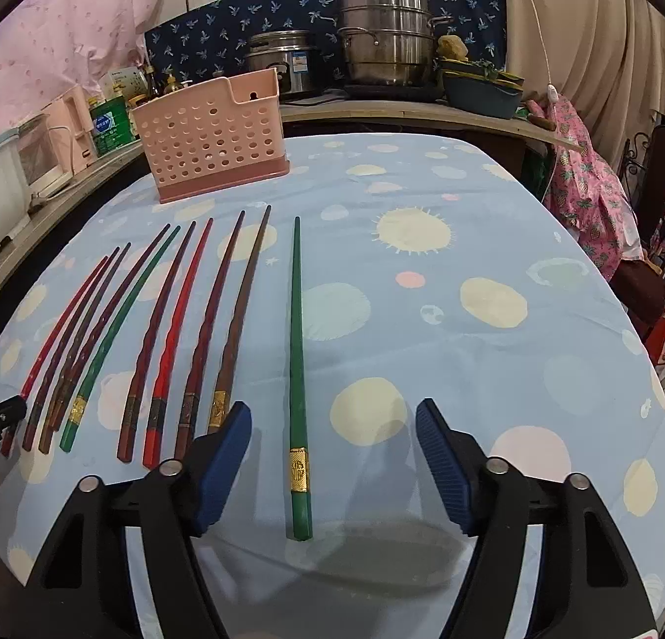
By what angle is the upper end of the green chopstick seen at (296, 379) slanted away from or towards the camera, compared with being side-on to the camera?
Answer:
Away by 45°
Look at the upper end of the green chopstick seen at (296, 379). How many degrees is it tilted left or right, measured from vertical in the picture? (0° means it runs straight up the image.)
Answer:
Left by 1°
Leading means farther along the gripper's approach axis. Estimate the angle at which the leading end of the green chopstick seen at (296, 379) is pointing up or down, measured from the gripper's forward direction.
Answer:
Up by 34°
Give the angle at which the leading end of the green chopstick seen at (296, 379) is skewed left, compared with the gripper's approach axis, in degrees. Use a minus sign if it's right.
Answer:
6
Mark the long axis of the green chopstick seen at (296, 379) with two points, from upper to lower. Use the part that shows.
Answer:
(297, 217) and (303, 540)
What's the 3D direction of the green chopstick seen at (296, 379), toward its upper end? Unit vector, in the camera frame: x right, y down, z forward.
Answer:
[-0.08, -0.73, 0.68]
